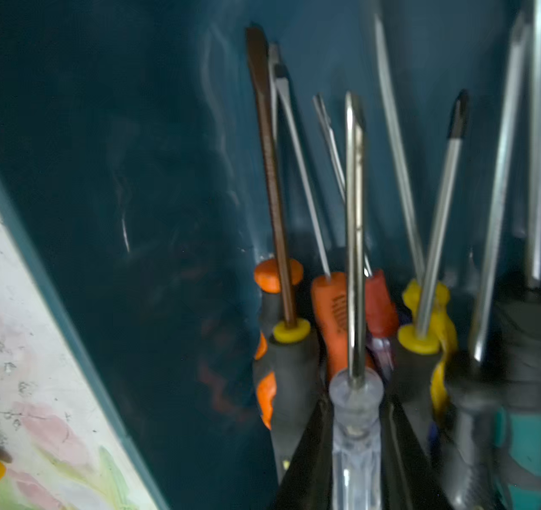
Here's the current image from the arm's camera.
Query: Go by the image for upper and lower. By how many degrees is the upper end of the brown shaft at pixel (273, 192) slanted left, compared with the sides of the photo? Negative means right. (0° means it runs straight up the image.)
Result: 7
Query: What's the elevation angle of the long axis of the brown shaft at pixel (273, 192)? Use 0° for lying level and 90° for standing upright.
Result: 10°
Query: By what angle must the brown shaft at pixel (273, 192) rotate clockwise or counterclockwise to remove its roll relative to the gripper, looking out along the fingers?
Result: turn it clockwise by 5°
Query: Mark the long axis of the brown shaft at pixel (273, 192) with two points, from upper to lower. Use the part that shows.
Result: (252, 27) and (291, 328)
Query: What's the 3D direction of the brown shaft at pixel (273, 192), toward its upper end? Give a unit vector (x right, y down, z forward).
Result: x=-0.14, y=-0.97, z=-0.21
